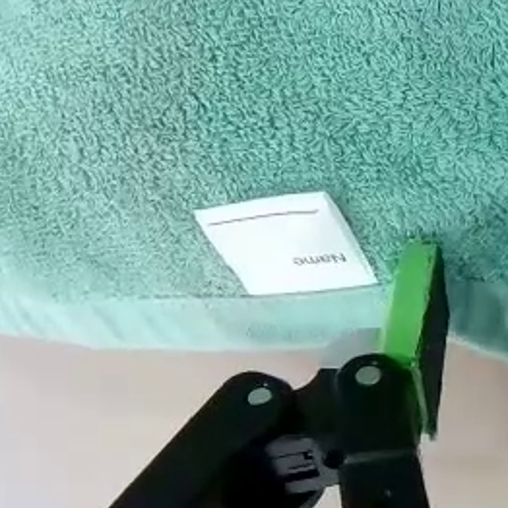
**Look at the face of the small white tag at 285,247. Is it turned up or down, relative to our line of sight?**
down

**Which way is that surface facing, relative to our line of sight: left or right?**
left

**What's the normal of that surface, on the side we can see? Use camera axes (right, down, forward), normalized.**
(-0.34, 0.54, -0.77)

